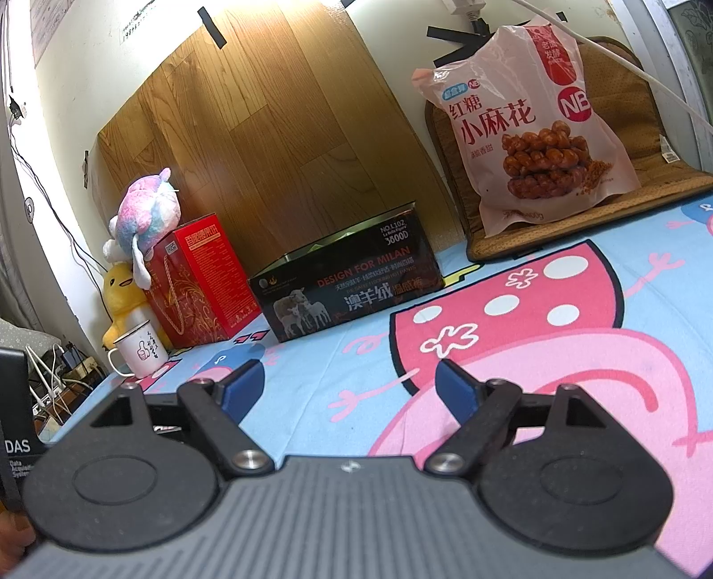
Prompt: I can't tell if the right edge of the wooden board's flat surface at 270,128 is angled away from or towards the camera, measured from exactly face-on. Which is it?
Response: Towards.

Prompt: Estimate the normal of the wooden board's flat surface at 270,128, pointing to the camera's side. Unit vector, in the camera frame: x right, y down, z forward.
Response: x=-0.30, y=0.43, z=-0.85

